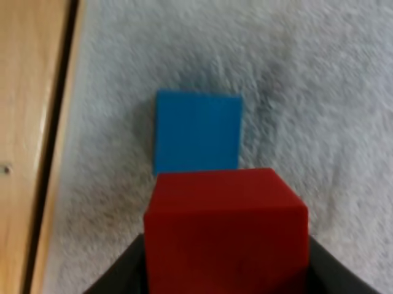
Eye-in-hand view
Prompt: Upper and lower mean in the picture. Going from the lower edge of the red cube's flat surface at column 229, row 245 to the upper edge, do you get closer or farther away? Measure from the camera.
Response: closer

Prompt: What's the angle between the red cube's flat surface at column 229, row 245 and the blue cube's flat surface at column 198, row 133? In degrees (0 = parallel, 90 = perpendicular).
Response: 8 deg

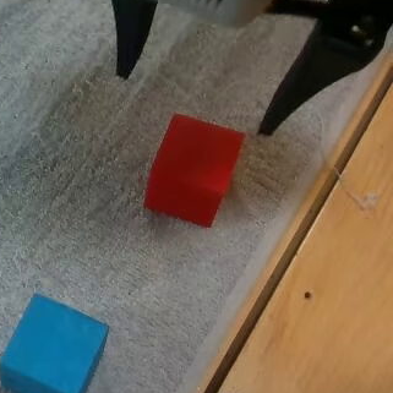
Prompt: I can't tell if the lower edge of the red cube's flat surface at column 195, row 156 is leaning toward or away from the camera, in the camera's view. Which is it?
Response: toward

